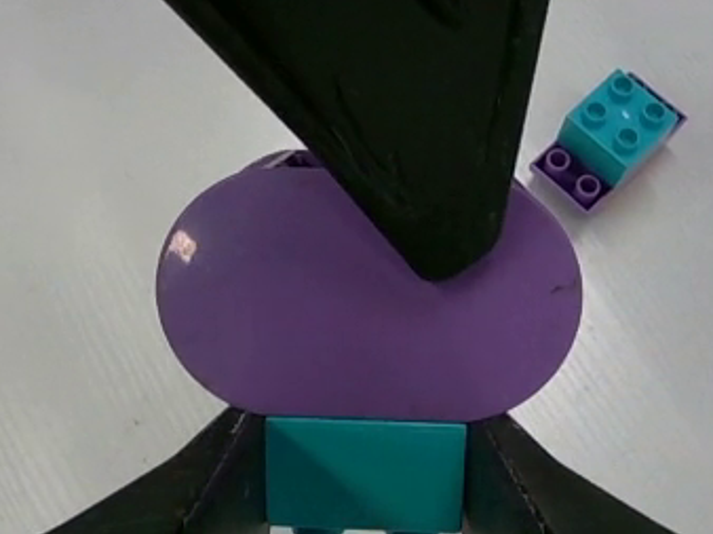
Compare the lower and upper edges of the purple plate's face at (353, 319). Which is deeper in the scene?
Lower
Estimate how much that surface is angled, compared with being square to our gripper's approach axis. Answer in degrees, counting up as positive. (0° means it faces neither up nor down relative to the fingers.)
35
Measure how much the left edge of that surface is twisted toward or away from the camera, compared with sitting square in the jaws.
1° away
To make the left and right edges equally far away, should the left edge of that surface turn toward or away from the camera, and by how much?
Turn it 3° toward the camera
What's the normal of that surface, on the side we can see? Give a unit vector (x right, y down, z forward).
[-0.04, 0.21, -0.98]
